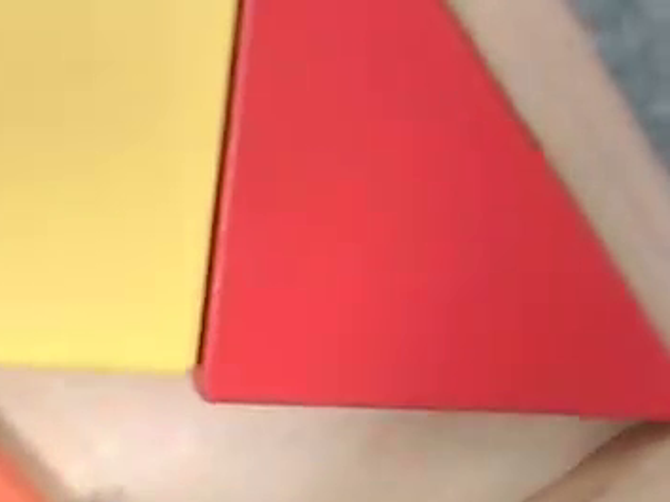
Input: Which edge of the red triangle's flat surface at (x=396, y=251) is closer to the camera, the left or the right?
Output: left
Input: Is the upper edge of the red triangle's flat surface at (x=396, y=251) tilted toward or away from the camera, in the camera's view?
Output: toward
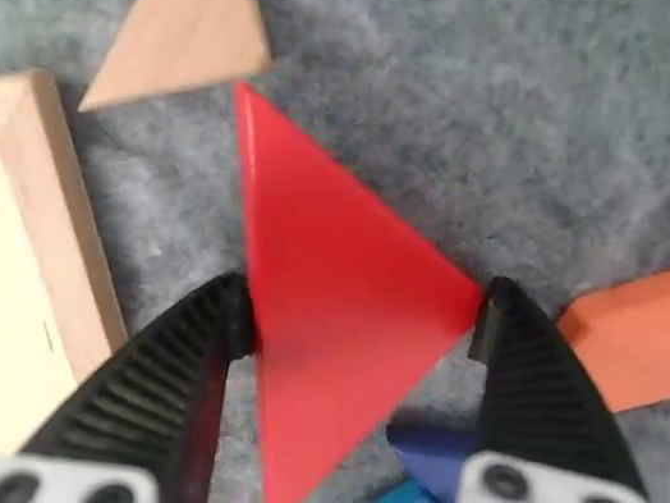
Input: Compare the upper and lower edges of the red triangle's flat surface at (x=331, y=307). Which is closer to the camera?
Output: upper
